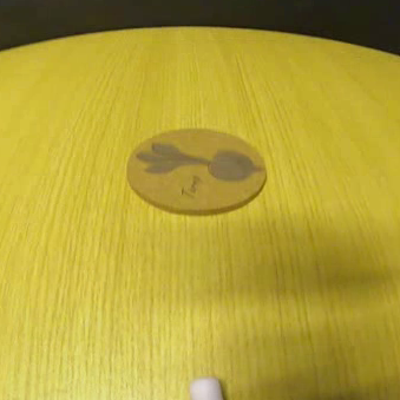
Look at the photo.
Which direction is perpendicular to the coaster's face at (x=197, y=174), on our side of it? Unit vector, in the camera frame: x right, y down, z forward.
[0.06, -0.70, -0.71]

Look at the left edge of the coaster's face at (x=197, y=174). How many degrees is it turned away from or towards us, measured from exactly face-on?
5 degrees towards

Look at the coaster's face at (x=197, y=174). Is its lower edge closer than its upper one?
yes

